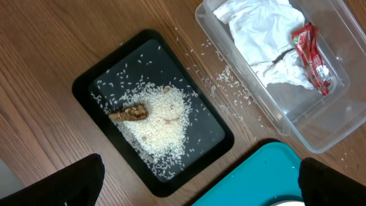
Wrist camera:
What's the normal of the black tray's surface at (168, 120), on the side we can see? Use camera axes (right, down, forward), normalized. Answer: x=-0.01, y=0.10, z=-1.00
